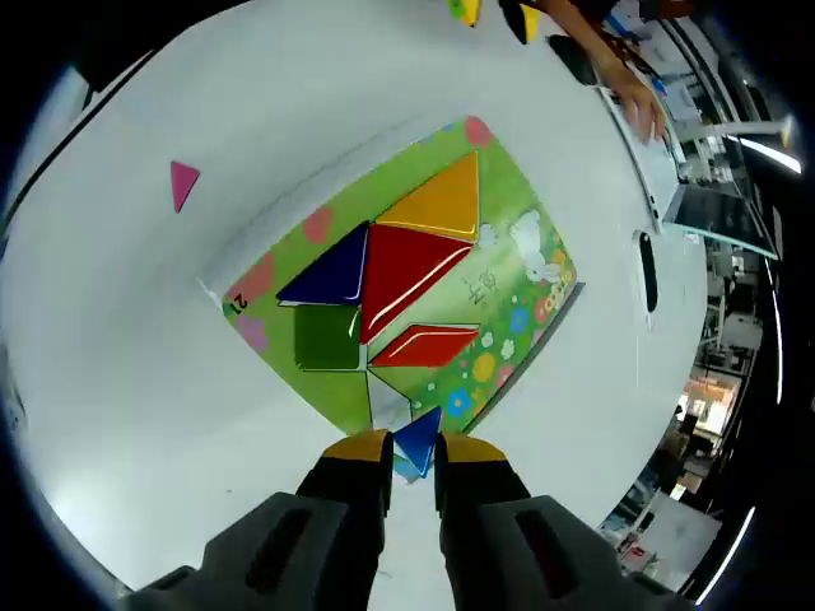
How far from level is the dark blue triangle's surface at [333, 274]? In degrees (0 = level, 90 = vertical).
1 deg
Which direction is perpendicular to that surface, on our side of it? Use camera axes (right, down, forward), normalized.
(0.35, 0.09, -0.93)
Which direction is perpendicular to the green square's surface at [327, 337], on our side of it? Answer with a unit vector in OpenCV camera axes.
(0.35, 0.09, -0.93)
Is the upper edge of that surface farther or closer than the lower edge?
closer
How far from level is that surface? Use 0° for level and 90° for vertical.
1 deg
